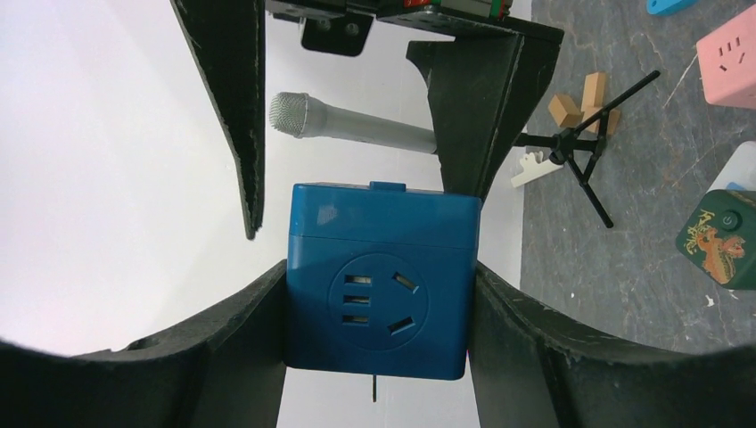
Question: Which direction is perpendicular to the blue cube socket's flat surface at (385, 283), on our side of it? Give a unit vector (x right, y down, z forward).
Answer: [-0.02, 0.06, -1.00]

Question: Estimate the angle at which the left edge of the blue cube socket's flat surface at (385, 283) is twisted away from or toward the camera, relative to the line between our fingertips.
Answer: Away by 1°

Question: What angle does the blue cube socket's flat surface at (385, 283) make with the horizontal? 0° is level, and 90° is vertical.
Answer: 80°

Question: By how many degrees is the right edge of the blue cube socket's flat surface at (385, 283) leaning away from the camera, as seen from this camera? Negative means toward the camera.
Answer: 0

